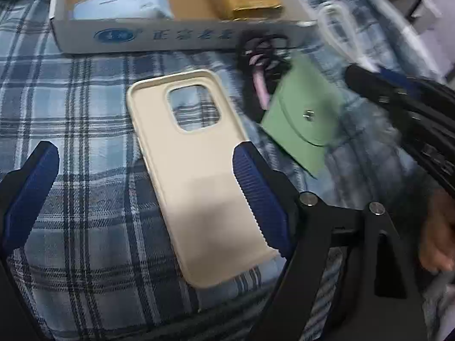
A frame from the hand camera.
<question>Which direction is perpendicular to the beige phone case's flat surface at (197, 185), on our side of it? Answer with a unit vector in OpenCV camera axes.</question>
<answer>x=0.37, y=-0.28, z=-0.89</answer>
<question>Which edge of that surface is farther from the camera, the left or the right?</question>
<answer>the right edge</answer>
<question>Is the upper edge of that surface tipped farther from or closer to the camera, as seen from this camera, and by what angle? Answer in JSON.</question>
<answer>{"direction": "farther", "degrees": 13}</answer>
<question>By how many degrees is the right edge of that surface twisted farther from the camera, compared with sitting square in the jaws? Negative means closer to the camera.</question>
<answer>5</answer>
